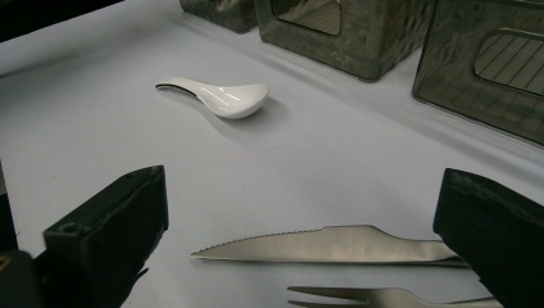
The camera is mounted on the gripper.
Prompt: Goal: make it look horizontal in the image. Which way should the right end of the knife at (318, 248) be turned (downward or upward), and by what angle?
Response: turn it 1 degree down

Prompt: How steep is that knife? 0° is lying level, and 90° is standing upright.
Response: 1 degree

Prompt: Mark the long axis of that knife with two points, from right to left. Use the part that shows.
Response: (462, 246) and (192, 249)

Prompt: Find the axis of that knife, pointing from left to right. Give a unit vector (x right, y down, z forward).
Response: x=0.99, y=-0.06, z=-0.16

